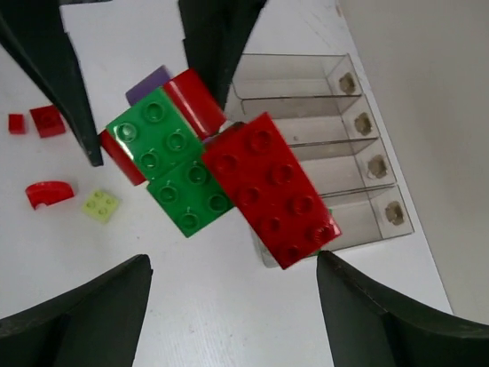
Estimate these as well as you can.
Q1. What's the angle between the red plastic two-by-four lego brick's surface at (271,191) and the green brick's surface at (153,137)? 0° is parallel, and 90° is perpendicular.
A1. 3°

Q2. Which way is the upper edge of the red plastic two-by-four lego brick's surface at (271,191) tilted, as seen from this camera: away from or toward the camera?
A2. Toward

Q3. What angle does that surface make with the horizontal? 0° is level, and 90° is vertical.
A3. 35°

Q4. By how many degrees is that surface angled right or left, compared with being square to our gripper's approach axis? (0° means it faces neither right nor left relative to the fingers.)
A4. Right by 5°

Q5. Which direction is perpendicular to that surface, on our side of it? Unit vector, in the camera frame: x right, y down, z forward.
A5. x=0.06, y=0.16, z=-0.99

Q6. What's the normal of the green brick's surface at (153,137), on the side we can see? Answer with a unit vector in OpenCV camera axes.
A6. x=0.09, y=0.12, z=-0.99

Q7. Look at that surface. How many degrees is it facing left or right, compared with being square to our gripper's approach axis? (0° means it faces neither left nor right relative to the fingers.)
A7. Right by 7°

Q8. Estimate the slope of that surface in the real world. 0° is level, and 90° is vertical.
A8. 32°

